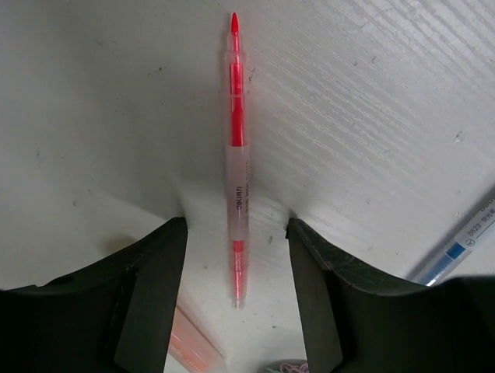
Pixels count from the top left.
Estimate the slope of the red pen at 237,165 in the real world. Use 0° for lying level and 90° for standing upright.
0 deg
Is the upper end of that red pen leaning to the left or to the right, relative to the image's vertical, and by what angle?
1 deg left
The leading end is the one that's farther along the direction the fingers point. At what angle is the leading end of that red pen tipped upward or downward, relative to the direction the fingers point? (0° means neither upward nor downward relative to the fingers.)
71 deg up
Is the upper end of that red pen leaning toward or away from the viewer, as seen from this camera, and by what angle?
34 deg toward
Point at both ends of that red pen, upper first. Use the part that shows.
235,12 and 240,308
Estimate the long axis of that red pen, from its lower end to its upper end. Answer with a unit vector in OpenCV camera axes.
(0.00, -0.86, -0.51)
